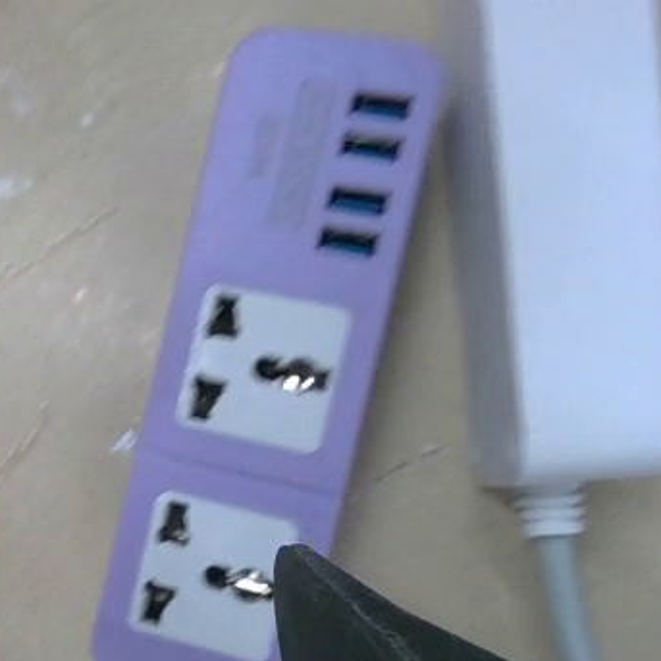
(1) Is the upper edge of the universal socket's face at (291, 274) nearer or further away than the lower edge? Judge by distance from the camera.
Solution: further away
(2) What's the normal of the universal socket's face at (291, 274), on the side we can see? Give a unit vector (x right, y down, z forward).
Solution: (0.02, -0.18, -0.98)
